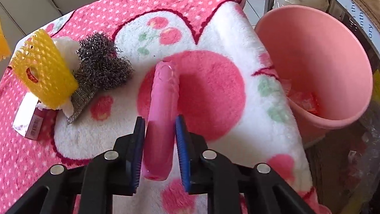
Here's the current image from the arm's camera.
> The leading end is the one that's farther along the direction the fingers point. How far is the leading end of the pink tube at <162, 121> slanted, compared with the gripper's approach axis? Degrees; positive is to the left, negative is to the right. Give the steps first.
Ends: upper <168, 61>; lower <155, 180>
Axis, lower to upper (right, down, forward): (-0.01, -0.81, 0.59)
Fingers: (-0.16, -0.42, 0.89)
Result: -7
